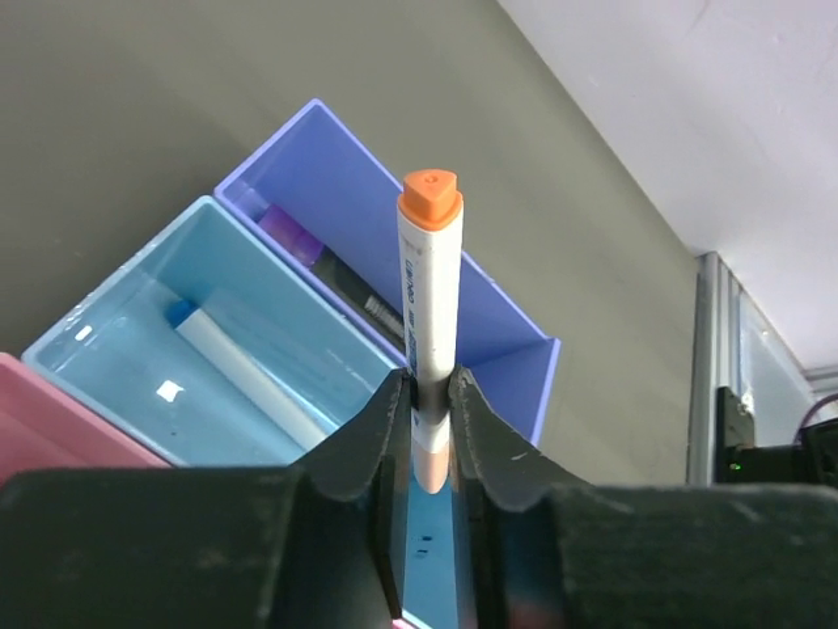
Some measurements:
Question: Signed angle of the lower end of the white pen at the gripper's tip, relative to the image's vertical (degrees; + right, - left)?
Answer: 0

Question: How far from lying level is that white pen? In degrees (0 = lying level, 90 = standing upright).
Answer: 45 degrees

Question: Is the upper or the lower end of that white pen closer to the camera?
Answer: upper

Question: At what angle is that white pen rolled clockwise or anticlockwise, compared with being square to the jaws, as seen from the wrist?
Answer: clockwise by 1 degree

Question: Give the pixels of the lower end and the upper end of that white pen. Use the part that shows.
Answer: <431, 492> and <430, 169>

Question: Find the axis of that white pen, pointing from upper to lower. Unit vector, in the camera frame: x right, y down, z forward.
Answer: [0.02, 0.71, 0.70]

